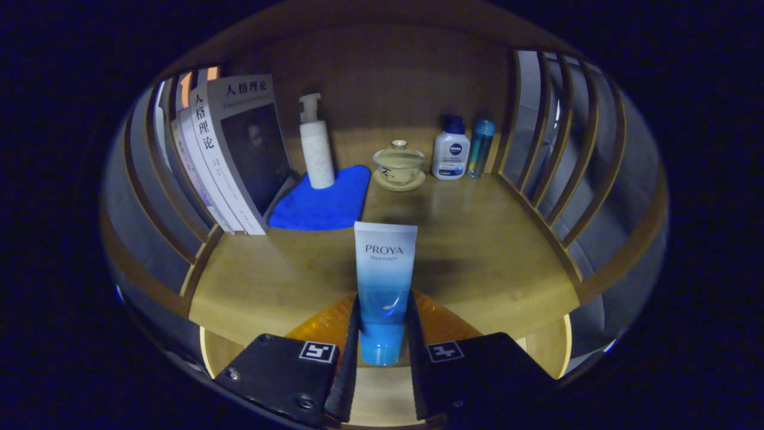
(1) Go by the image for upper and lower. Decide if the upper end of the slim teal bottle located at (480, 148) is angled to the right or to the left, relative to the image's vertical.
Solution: right
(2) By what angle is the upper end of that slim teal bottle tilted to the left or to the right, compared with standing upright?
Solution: left by 1°
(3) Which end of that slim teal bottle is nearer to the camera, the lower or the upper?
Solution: upper
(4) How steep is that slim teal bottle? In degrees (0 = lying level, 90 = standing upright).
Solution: 87°
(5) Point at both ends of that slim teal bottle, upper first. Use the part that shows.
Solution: (485, 118) and (473, 178)
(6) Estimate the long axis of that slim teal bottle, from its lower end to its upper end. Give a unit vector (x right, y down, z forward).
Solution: x=-0.08, y=-0.70, z=-0.71
